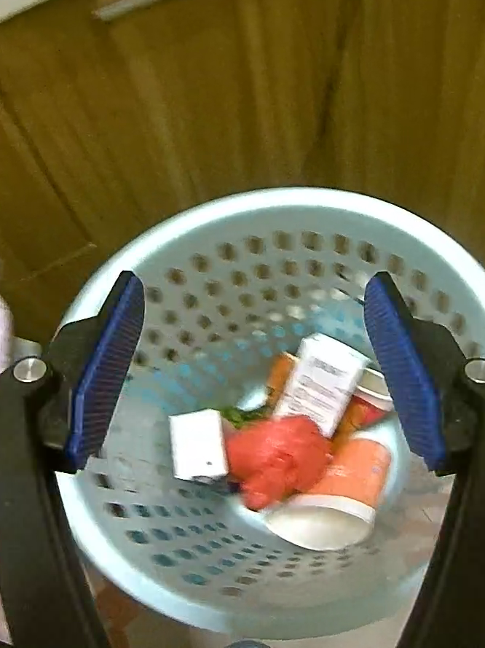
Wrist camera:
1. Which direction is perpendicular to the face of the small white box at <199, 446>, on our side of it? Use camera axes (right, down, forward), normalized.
[-0.07, -0.45, -0.89]
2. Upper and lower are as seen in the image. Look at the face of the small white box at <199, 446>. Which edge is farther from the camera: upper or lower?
upper
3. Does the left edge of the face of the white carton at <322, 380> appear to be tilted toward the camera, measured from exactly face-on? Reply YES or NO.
NO
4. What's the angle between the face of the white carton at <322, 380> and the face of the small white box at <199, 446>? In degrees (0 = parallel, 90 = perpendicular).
24 deg
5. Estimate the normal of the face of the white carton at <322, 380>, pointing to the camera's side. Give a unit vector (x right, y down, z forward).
[-0.38, -0.17, -0.91]
